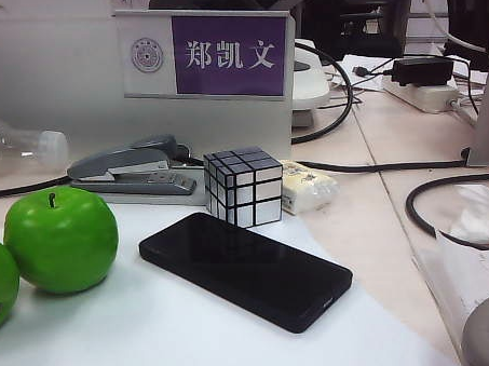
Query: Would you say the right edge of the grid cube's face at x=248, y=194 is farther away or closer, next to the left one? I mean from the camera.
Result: Farther away.
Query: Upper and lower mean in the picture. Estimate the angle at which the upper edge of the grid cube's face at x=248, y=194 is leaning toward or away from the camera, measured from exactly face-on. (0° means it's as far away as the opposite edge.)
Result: 24 deg toward.
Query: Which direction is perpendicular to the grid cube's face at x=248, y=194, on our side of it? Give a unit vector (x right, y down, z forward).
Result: [0.41, 0.35, -0.84]
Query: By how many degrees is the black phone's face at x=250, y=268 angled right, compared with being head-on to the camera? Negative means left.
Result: -1
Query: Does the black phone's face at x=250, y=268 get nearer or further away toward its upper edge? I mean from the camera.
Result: Further away.
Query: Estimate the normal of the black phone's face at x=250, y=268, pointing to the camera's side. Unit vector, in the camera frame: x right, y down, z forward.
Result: [-0.02, -0.91, -0.42]
